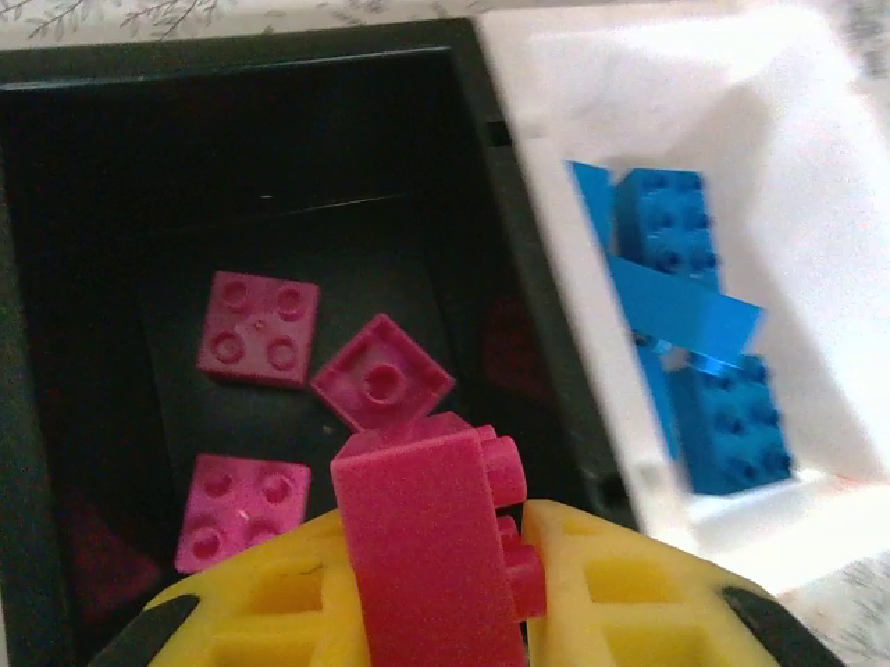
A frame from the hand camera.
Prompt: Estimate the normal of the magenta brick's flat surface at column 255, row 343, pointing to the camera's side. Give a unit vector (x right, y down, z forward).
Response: [0.21, -0.16, -0.96]

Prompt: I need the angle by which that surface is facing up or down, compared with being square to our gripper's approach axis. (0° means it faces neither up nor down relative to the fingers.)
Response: 35° up.

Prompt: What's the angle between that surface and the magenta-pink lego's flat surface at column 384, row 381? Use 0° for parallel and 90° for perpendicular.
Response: 3°.

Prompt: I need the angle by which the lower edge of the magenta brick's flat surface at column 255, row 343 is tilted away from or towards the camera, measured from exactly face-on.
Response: 8° towards.

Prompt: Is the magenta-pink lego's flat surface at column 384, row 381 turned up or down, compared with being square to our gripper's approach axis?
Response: Up.

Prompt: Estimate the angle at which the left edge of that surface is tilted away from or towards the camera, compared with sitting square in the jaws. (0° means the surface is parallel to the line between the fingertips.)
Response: 11° towards.

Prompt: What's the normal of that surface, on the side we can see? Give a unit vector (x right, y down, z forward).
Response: [0.16, -0.17, -0.97]

